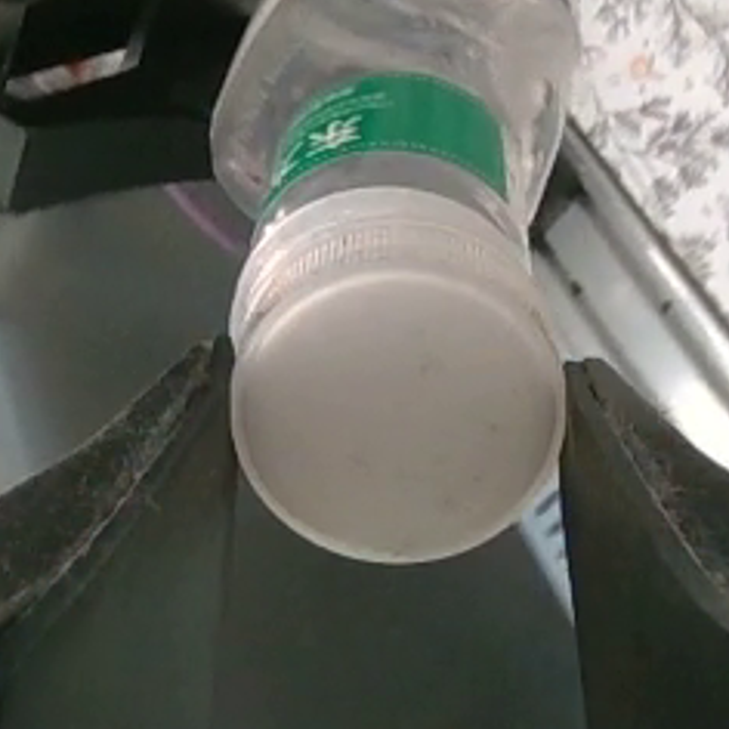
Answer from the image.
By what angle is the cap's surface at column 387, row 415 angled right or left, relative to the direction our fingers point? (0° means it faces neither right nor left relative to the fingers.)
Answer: 1 degree right.
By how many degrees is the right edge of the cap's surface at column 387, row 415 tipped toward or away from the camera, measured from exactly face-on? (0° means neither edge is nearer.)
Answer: 1 degree toward the camera.
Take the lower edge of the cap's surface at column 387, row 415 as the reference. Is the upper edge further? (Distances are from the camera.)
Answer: No.
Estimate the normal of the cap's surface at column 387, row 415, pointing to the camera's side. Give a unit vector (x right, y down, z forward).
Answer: (-0.03, 0.42, -0.91)
